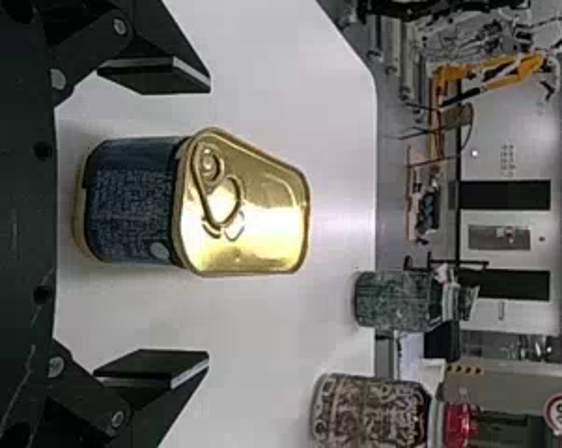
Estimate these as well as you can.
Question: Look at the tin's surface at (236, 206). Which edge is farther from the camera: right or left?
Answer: Right

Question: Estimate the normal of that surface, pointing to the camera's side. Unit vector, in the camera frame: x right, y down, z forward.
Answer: [0.86, 0.02, -0.52]

